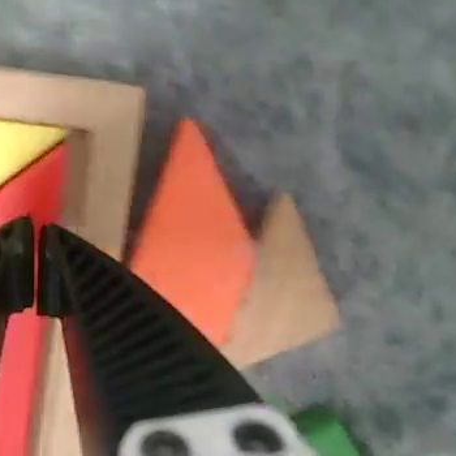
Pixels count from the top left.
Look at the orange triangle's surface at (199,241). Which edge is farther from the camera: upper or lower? Lower
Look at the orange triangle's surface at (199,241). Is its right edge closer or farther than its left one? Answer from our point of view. Farther
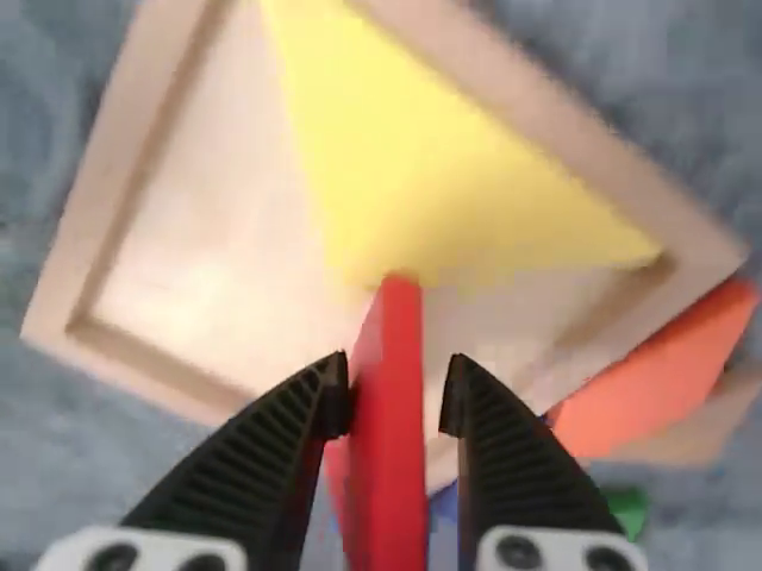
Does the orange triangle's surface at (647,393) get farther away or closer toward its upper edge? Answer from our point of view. Closer
